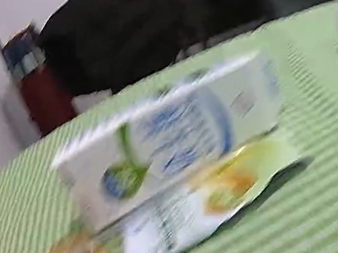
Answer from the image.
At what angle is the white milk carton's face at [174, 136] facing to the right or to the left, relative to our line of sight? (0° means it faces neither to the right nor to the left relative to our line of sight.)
12 degrees right.
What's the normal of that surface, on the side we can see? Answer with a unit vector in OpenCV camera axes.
(0.19, 0.11, -0.98)
